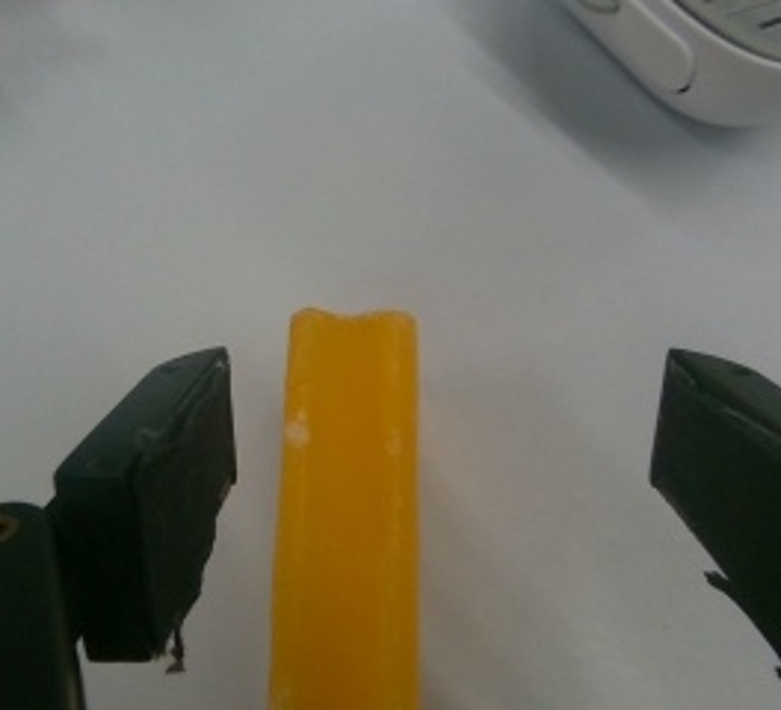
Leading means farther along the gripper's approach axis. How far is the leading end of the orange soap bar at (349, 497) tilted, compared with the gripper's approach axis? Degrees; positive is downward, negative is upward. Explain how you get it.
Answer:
Ends: upper (357, 310); lower (340, 709)
Axis, lower to upper (right, down, forward): (0.02, -0.95, 0.32)
Fingers: (-0.01, -0.31, 0.95)
Result: -53
